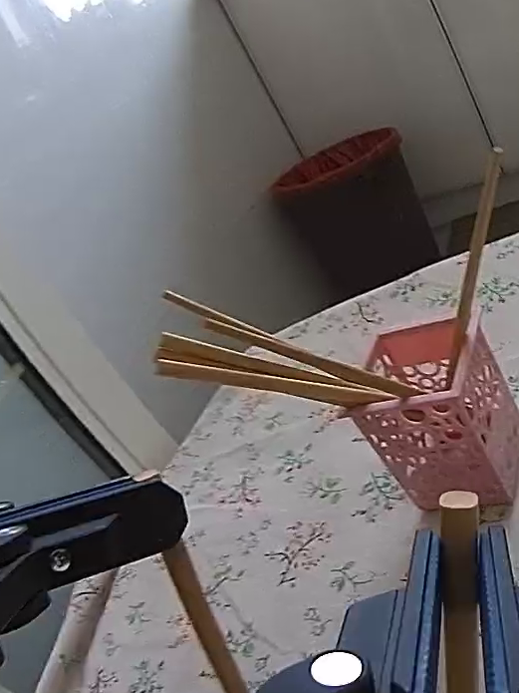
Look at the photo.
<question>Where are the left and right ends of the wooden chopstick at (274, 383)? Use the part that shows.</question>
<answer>(154, 364) and (393, 402)</answer>
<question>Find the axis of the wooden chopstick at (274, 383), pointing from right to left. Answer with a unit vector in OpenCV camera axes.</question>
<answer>x=-0.92, y=-0.17, z=-0.34</answer>
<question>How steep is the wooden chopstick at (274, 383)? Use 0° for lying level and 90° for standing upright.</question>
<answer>49 deg.</answer>
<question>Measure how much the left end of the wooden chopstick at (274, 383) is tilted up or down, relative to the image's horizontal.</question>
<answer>Up by 9 deg.</answer>
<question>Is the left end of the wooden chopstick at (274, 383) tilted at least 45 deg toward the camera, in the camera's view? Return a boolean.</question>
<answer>False</answer>
